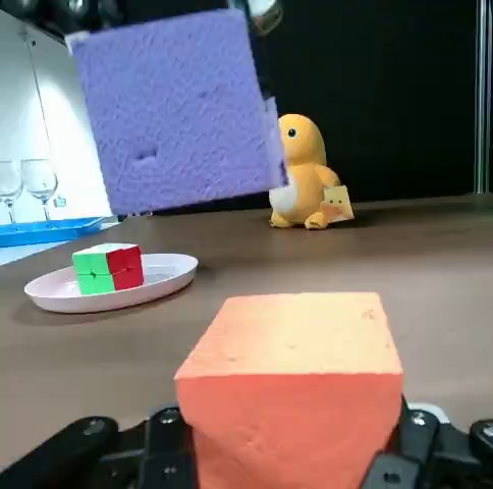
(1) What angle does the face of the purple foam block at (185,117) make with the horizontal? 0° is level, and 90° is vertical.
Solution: 87 degrees.
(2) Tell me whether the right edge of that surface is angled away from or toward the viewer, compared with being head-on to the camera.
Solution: Toward.
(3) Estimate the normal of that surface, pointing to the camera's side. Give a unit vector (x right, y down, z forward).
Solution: x=-0.11, y=0.14, z=-0.98
